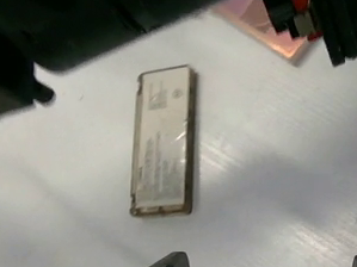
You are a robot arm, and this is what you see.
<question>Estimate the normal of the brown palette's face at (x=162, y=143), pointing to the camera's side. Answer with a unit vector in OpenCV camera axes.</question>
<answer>x=-0.50, y=-0.34, z=-0.80</answer>
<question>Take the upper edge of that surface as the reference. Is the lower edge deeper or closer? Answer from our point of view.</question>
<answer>closer</answer>
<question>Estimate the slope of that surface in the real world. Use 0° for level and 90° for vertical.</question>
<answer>0 deg</answer>
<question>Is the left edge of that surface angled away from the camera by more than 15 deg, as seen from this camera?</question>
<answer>yes</answer>
